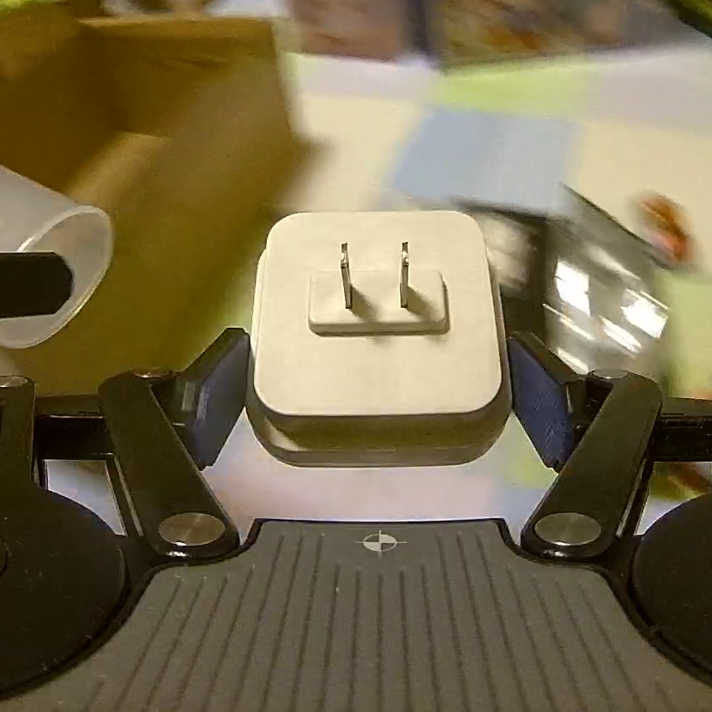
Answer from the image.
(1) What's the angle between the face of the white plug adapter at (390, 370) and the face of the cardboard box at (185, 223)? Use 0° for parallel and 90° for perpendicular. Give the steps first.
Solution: Normal (right, down, forward): [-0.07, -0.48, -0.87]
Other normal: [0.95, 0.18, -0.26]
Result: 86°
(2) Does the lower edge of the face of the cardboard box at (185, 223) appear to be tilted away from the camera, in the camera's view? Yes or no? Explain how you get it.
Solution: Normal (right, down, forward): [0.95, 0.18, -0.26]
Result: yes
